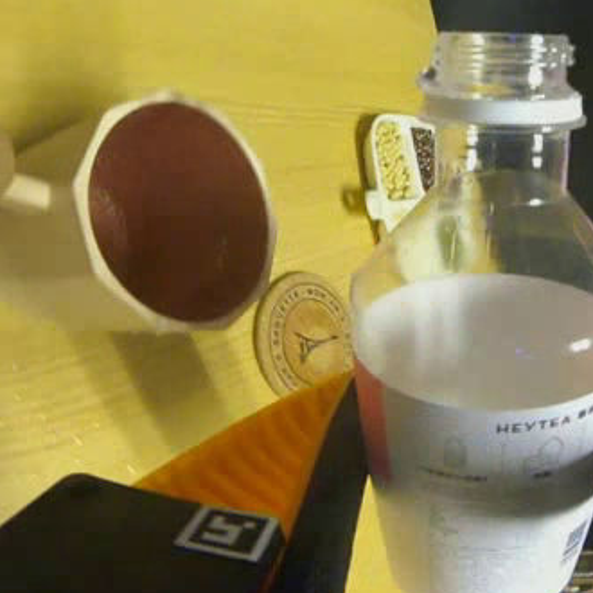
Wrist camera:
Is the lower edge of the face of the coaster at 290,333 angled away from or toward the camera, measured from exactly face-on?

Toward

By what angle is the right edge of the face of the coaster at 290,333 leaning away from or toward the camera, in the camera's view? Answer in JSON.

{"direction": "away", "degrees": 43}

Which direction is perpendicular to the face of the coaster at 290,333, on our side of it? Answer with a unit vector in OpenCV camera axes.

x=0.68, y=-0.24, z=-0.69

